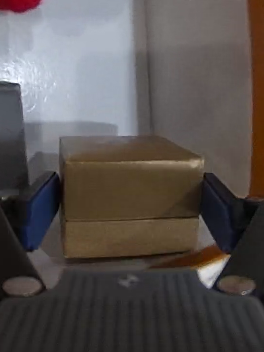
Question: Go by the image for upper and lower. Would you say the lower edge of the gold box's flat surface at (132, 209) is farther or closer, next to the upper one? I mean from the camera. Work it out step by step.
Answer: Normal (right, down, forward): x=0.17, y=0.25, z=-0.95
Result: farther

